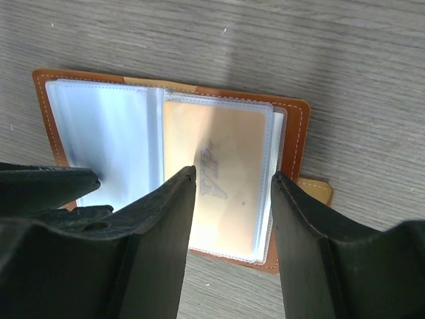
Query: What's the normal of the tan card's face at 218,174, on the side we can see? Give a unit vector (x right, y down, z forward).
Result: [-0.34, 0.37, -0.87]
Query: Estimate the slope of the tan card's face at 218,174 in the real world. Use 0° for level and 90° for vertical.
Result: 1°
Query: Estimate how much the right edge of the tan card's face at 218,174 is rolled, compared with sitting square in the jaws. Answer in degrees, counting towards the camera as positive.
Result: 15
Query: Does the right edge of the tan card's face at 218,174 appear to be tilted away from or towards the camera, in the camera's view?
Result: towards the camera
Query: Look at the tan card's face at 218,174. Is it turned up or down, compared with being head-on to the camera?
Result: down
